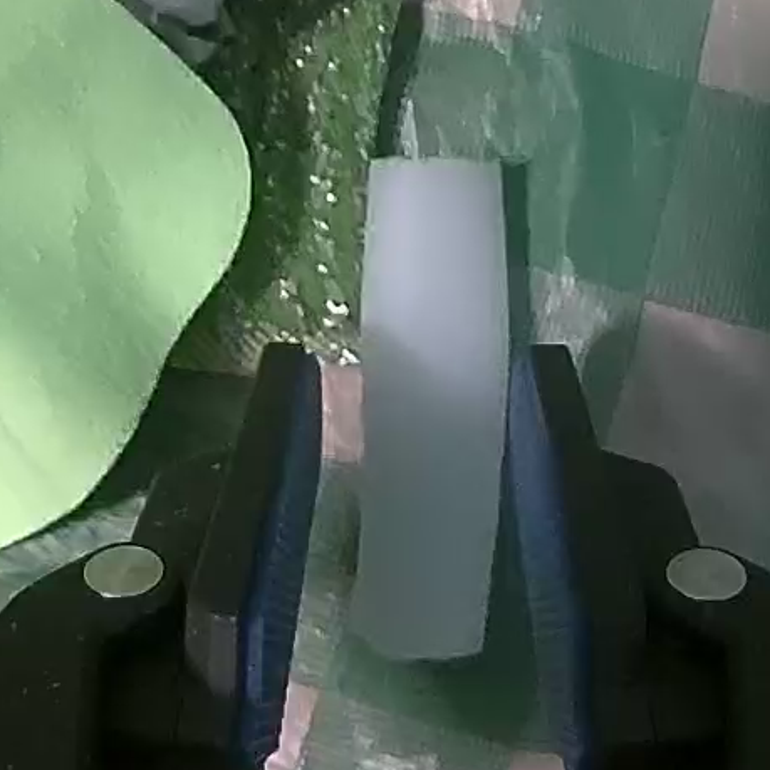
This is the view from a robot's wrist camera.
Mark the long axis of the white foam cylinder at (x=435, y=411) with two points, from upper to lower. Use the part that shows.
(x=443, y=160) and (x=426, y=660)
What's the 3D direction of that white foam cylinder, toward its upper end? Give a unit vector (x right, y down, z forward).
(0.04, -1.00, 0.04)
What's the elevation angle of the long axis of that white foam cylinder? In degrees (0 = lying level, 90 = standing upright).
5°.
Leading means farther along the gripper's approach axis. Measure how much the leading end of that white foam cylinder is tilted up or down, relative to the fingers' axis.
58° up.
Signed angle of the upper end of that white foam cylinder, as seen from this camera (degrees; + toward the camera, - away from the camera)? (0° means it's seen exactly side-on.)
-1
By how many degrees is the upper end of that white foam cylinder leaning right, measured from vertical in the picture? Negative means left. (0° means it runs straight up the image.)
2
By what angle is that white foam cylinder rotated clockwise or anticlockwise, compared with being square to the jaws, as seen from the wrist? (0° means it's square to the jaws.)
2° clockwise.
